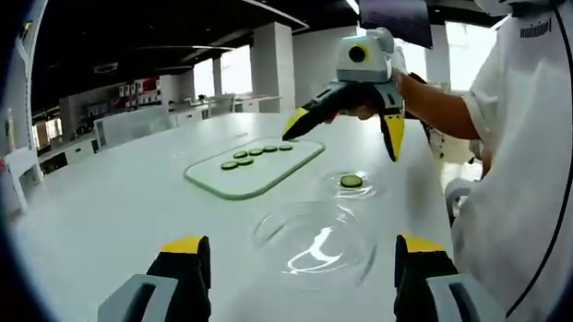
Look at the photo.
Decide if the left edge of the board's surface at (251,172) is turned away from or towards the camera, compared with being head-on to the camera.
away

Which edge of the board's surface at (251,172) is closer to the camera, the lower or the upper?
lower

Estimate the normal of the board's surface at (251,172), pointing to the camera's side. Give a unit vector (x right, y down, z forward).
[-0.08, -0.93, -0.36]

